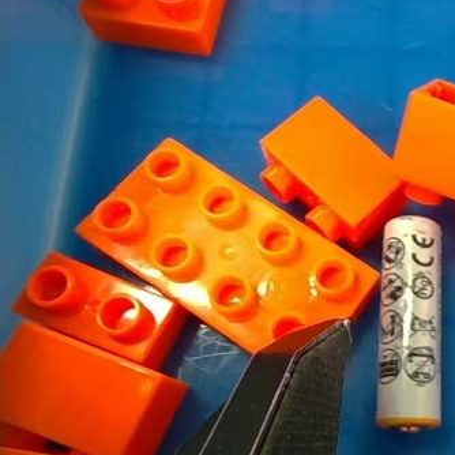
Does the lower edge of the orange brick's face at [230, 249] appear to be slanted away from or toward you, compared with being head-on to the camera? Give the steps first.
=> Normal (right, down, forward): (-0.20, -0.41, -0.89)
Result: Toward.
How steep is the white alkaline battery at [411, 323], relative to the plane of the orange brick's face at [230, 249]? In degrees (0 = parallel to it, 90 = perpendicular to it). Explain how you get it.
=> Ends: upper [415, 217]; lower [407, 429]
Axis, lower to upper (right, down, forward): (0.14, -0.93, 0.35)
Other normal: (-0.20, -0.41, -0.89)
Result: 2 deg.
